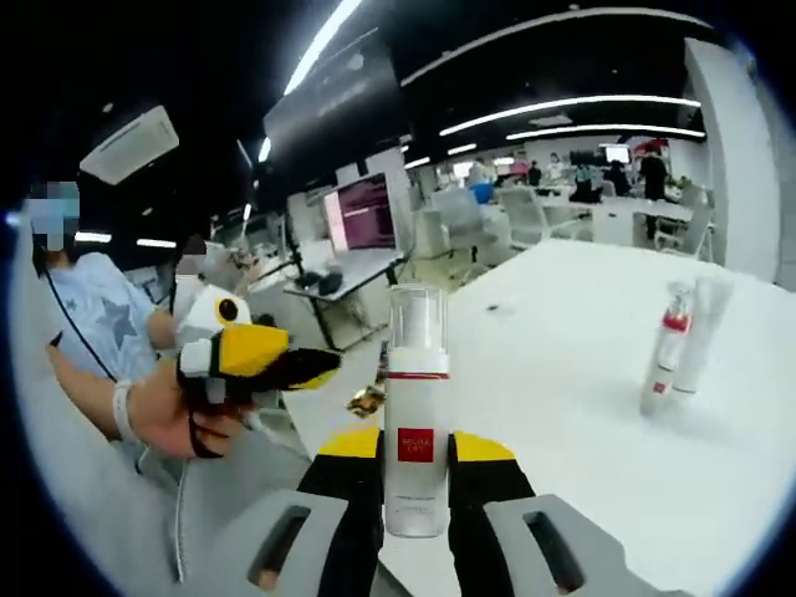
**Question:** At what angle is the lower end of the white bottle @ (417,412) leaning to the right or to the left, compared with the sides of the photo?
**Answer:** 1° left.

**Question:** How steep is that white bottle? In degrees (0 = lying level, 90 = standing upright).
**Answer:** 47°.

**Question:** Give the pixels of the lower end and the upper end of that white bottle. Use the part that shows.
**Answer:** (413,537) and (419,285)

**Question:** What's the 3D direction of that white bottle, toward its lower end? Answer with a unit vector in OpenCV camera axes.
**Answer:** (-0.04, 0.95, -0.31)

